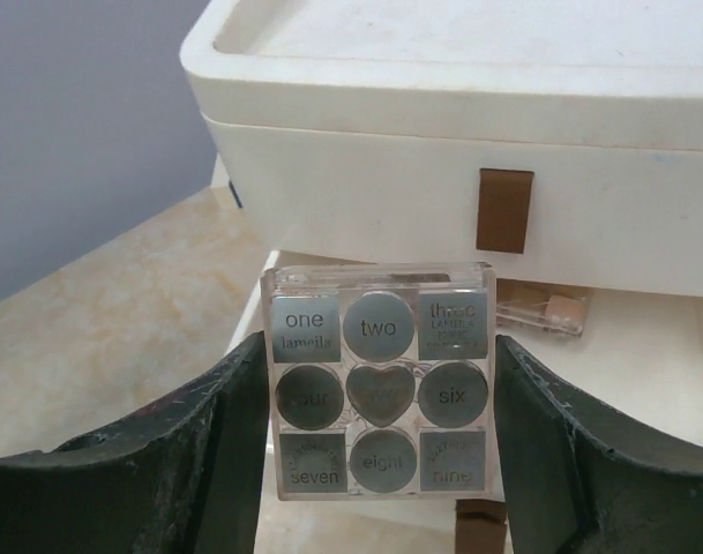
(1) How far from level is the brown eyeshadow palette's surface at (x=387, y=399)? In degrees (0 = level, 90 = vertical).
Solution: 48 deg
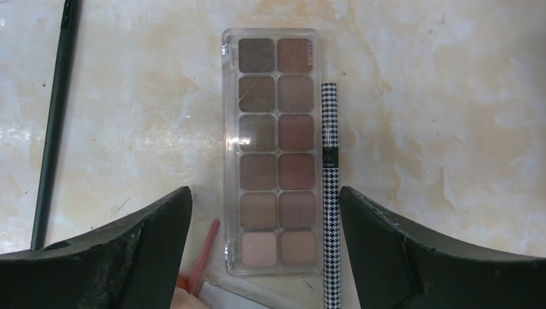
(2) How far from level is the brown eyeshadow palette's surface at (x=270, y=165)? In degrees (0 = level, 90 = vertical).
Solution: 1 deg
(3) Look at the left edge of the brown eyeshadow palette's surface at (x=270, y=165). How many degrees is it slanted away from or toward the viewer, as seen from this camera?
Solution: toward the viewer by 1 deg
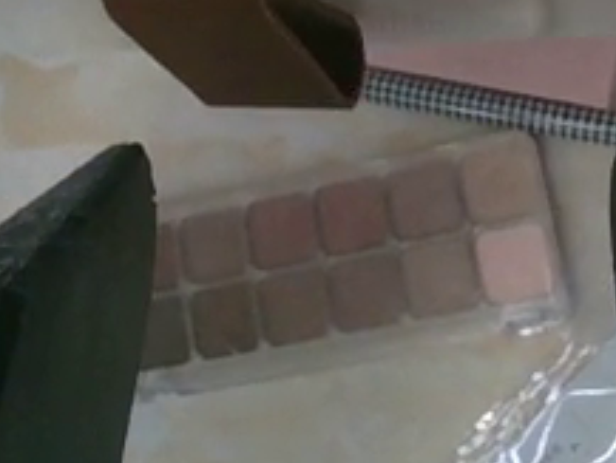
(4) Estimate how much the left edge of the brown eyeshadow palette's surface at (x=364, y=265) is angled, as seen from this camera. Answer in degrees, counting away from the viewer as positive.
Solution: 17
